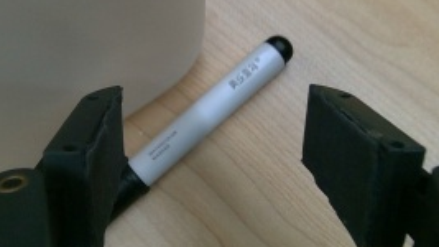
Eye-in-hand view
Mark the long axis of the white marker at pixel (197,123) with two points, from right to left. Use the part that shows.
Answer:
(289,42) and (103,206)
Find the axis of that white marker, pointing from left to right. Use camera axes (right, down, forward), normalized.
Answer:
[0.73, -0.66, 0.17]
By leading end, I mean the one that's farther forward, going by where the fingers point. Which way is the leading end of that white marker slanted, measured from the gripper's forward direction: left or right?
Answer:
right
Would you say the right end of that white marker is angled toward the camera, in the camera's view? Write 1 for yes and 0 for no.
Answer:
0
